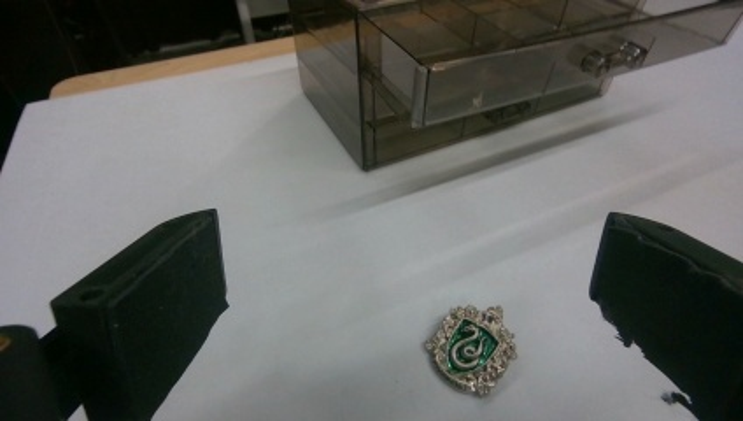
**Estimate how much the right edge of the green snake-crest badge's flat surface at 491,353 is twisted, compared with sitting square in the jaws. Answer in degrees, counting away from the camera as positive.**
-18

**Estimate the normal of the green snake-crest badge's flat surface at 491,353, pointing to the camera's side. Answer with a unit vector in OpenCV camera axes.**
(-0.32, -0.45, -0.84)

